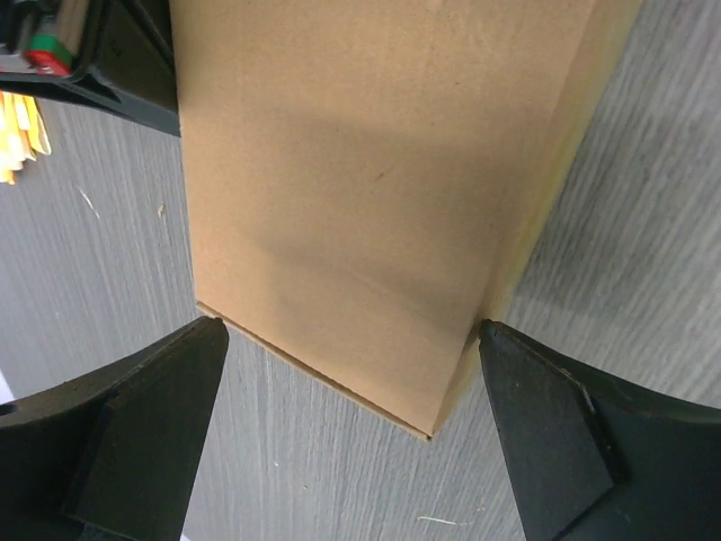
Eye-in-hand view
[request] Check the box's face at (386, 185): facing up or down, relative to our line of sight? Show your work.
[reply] Normal (right, down, forward): [-0.49, 0.43, -0.76]
Result: down
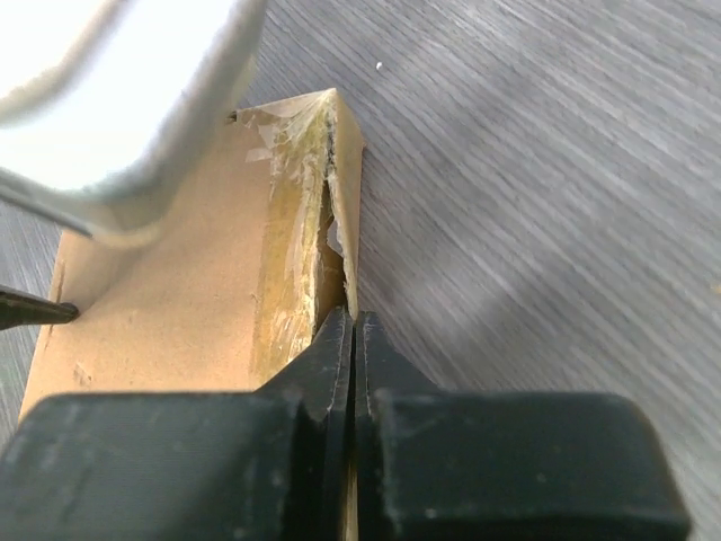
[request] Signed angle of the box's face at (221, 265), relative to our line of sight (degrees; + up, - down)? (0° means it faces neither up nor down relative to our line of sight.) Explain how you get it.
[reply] Normal (right, down, forward): [-0.35, -0.20, -0.91]
Result: 16
